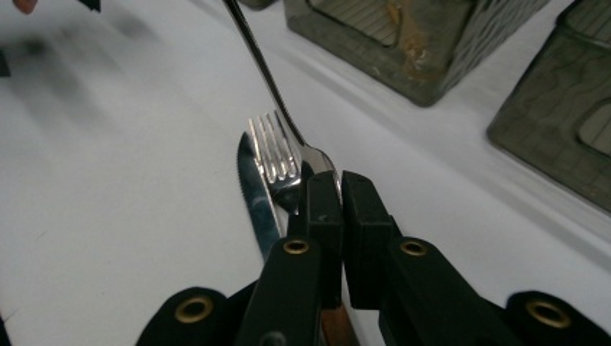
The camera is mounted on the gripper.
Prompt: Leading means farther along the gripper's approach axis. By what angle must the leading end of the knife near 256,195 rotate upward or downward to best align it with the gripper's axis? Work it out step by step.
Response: Ends: upper 238,134; lower 273,256
Axis, lower to upper (right, down, forward): x=-0.32, y=-0.76, z=0.57
Fingers: x=-0.01, y=-0.31, z=0.95
Result: turn it downward by 35°

